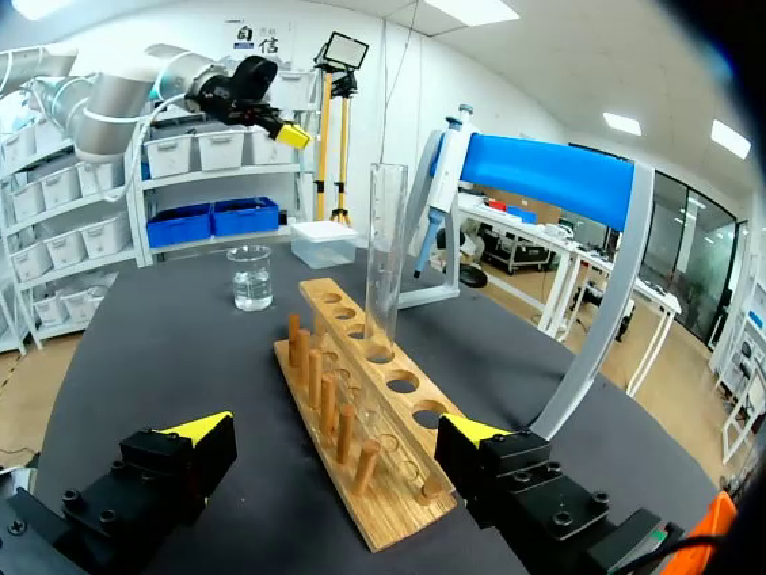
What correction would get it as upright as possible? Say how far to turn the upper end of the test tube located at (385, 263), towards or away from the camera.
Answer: turn it 2° away from the camera
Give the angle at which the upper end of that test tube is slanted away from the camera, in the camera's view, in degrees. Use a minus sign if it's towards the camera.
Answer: -25
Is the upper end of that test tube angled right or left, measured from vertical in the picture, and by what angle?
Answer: 3° right
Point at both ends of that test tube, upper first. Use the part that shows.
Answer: (389, 164) and (377, 362)
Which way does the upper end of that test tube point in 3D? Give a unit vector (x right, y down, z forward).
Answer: [0.06, -0.89, -0.45]
